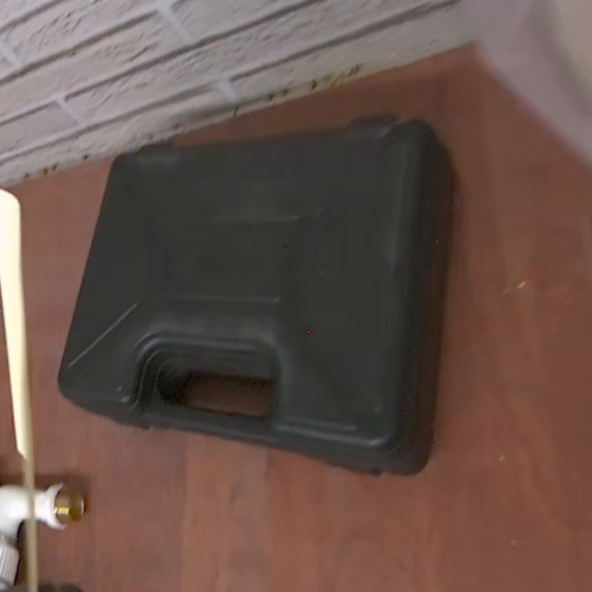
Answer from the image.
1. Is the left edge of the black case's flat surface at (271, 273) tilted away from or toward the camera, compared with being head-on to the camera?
Away from the camera.
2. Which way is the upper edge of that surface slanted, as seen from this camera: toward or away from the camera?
Away from the camera.
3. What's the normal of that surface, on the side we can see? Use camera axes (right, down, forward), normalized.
[-0.40, -0.31, -0.86]
